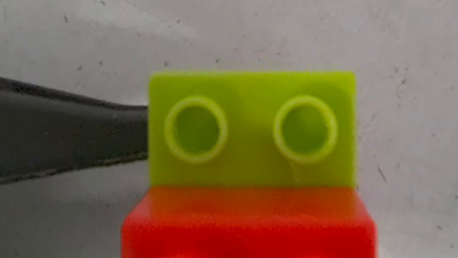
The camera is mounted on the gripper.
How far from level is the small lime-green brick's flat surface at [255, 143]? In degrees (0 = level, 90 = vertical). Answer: 9 deg
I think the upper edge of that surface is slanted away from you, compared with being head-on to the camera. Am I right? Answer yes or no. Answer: no
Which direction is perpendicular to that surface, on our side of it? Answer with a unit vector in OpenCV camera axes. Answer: (-0.03, 0.18, -0.98)
